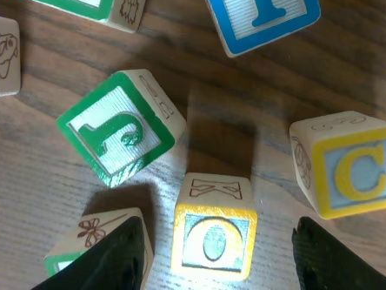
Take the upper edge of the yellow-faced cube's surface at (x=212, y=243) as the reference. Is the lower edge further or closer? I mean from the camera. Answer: further
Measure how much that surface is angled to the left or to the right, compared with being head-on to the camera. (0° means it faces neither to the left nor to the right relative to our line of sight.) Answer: left by 3 degrees
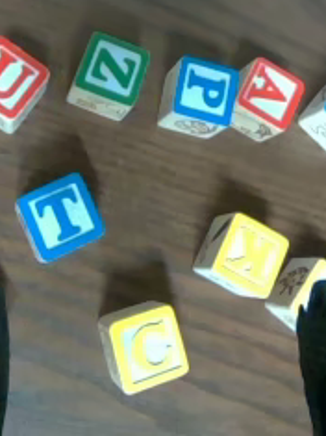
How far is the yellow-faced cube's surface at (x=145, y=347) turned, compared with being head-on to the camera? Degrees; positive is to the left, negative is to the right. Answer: -13
